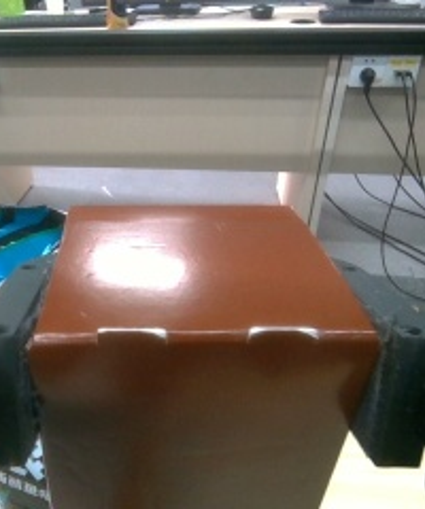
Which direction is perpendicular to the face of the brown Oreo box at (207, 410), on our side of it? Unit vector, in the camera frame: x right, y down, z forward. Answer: x=0.16, y=0.49, z=-0.86
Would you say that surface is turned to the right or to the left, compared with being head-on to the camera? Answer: right
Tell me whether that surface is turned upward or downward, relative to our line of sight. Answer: down
